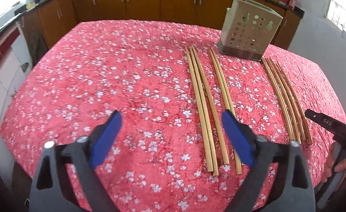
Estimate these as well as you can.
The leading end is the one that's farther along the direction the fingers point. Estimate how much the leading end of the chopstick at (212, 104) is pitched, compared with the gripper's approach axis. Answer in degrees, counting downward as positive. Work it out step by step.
Ends: upper (192, 45); lower (226, 164)
Axis, lower to upper (right, down, forward): [-0.08, -0.85, 0.52]
Fingers: [-0.02, -0.47, 0.88]
Result: -31
